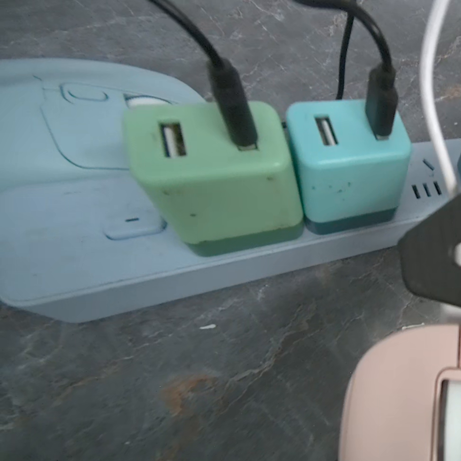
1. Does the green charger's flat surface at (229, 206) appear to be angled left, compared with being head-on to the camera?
no
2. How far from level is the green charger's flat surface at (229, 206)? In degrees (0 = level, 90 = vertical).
89 degrees
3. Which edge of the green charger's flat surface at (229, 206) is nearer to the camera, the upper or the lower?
upper
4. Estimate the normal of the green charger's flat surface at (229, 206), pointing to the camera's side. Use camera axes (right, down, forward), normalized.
[0.13, 0.84, -0.53]
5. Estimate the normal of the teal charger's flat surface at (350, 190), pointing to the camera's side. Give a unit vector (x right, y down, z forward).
[0.15, 0.83, -0.53]
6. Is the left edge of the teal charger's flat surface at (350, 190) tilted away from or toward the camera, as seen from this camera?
toward
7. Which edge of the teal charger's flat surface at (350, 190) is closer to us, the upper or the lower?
upper
